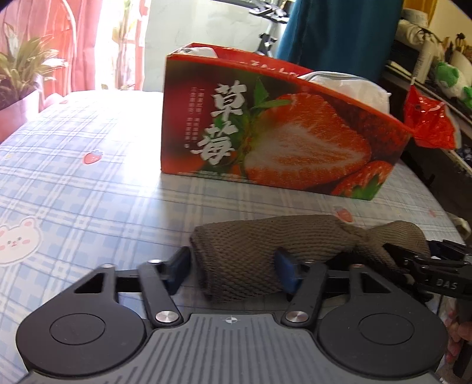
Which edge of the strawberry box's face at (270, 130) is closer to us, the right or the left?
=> Left
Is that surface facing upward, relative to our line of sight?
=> No
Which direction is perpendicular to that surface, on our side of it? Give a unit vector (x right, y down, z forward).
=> x=0.08, y=0.66, z=-0.74
